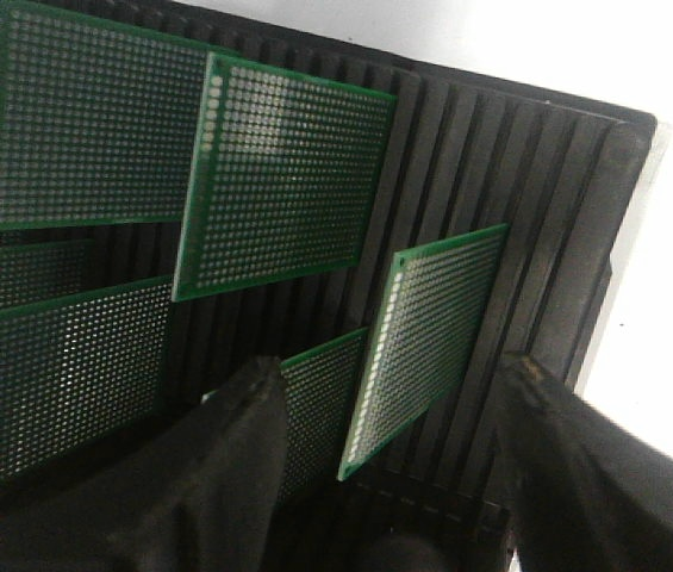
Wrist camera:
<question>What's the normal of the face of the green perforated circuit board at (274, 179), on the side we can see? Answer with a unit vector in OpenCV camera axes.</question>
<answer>[0.76, 0.36, -0.54]</answer>
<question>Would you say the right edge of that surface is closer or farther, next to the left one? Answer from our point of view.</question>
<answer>farther</answer>
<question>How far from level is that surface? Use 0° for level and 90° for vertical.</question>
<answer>69°</answer>
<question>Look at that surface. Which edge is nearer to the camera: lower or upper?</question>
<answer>the upper edge</answer>
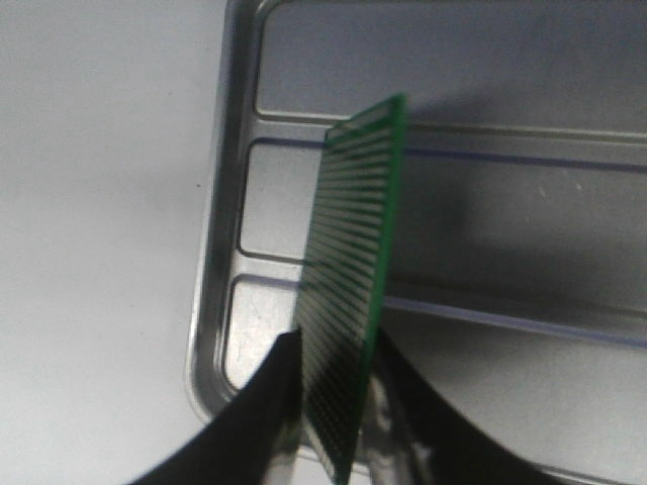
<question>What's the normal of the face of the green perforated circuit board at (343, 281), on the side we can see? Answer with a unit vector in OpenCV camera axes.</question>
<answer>[-0.94, -0.18, -0.29]</answer>
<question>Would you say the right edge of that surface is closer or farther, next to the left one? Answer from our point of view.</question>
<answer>closer</answer>
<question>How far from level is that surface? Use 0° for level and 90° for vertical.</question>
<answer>56°</answer>
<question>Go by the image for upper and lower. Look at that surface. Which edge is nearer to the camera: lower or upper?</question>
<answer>the lower edge</answer>
